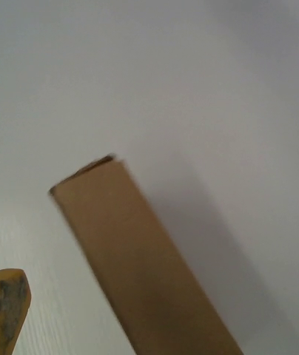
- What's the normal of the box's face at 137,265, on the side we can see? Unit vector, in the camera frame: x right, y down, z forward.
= [0.01, -0.32, -0.95]
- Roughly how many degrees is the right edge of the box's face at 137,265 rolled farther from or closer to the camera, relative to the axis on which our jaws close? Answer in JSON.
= {"direction": "farther", "degrees": 5}
